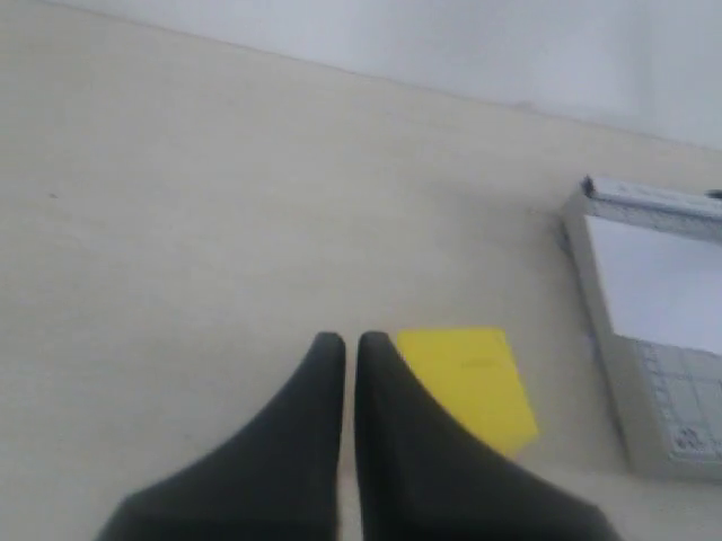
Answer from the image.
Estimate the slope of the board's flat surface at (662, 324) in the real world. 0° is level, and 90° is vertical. 1°
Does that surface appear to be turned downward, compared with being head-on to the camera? No
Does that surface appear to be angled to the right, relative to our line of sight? Yes
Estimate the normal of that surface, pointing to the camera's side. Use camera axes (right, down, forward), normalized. (0.18, -0.61, -0.77)
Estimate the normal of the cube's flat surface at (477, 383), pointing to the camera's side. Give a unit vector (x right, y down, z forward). (0.17, -0.59, -0.79)
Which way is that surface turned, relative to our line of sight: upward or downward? Up
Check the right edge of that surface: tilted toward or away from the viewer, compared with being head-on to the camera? Away
